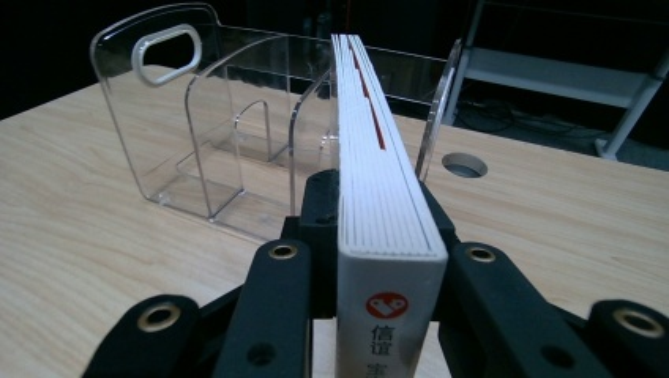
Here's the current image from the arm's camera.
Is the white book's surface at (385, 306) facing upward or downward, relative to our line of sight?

Down

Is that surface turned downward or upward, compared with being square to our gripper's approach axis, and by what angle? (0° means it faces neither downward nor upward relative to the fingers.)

Down by 13°

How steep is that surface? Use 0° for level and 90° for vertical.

82°

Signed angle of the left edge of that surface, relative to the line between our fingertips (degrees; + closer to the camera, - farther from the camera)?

-1

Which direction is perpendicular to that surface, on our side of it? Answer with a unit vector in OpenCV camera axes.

x=0.00, y=0.52, z=-0.85

